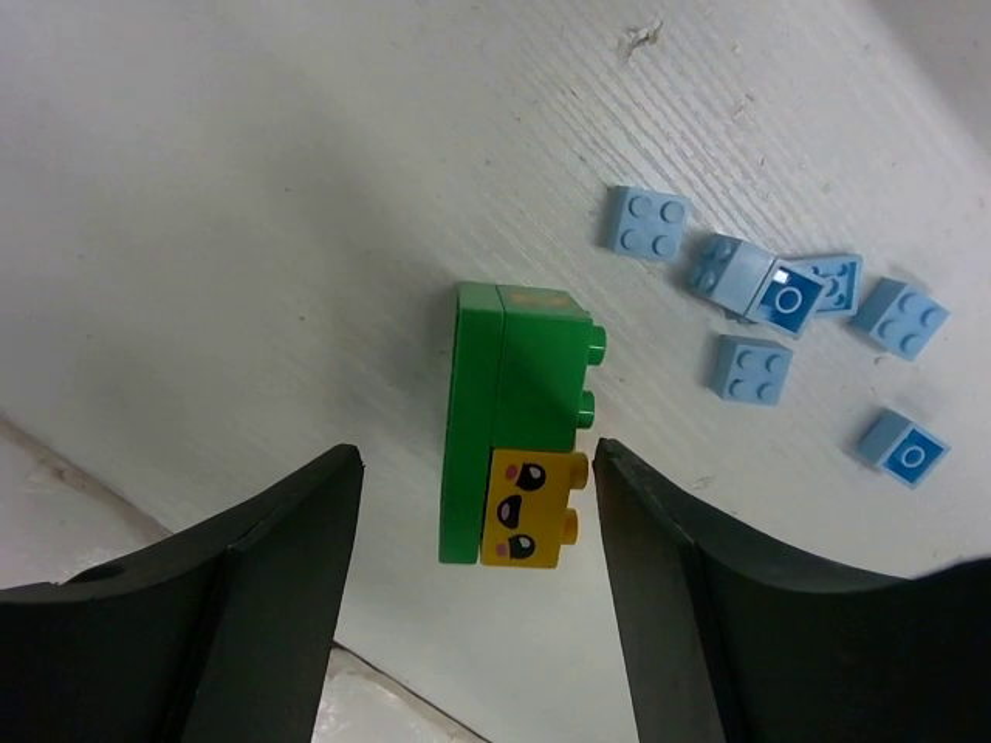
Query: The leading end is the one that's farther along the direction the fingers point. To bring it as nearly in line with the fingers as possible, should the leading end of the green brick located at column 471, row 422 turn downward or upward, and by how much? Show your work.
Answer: Ends: upper column 483, row 284; lower column 458, row 563
Axis, lower to upper (right, down, forward): (0.09, -0.95, -0.30)
Fingers: (0.00, -0.76, 0.65)
Result: turn it 58 degrees downward
